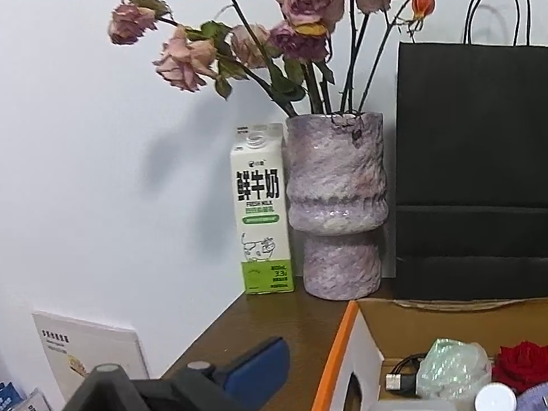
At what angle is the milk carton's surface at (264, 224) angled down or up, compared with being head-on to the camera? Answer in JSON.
{"direction": "down", "degrees": 13}

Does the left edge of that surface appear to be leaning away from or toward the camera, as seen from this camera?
away

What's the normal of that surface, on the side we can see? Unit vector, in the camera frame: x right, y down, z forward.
[-0.14, 0.17, -0.97]

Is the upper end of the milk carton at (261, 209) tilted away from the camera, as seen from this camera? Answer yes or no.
no

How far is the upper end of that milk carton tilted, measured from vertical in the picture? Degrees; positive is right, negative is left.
-5

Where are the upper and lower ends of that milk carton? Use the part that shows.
(256, 124) and (271, 293)

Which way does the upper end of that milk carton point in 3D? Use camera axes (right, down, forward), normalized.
[-0.09, -0.98, -0.15]

